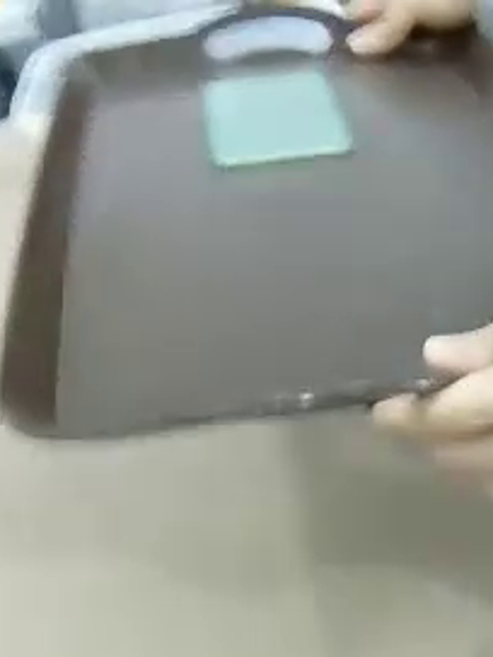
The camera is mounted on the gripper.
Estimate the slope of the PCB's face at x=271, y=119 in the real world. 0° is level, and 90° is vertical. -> 3°
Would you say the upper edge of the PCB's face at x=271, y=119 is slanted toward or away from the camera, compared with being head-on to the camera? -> away from the camera
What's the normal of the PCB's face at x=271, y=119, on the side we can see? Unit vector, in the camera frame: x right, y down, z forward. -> x=-0.10, y=-0.74, z=-0.66
